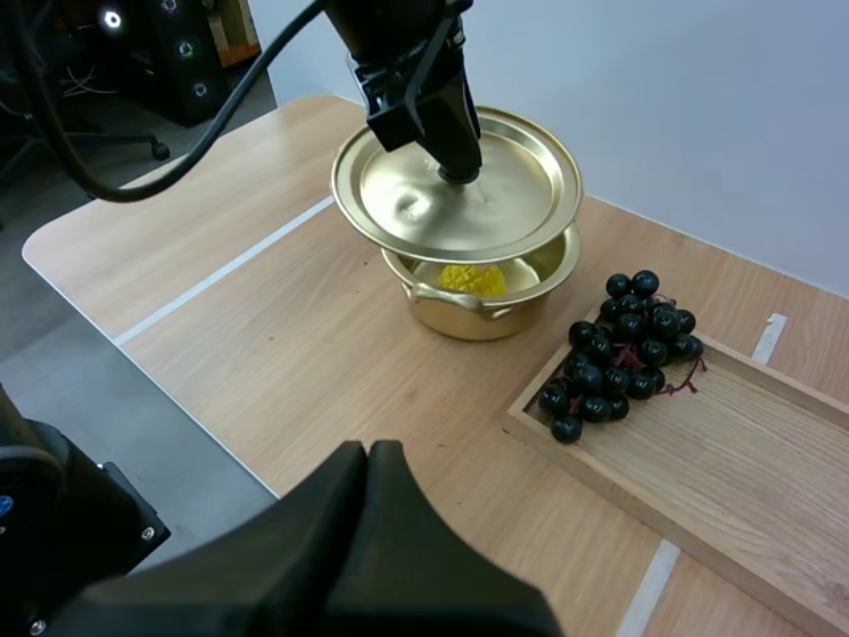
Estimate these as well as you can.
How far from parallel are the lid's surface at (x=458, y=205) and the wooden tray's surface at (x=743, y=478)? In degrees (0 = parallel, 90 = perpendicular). 10°.
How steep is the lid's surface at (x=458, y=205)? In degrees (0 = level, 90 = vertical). 10°.
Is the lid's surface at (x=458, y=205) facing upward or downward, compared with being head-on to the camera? Upward.
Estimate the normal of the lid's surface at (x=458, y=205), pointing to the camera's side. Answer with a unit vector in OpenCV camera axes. [0.06, -0.54, -0.84]
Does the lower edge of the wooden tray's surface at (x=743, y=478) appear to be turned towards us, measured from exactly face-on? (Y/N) Y
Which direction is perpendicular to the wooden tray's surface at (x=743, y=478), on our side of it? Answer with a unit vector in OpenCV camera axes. [-0.02, -0.66, -0.75]
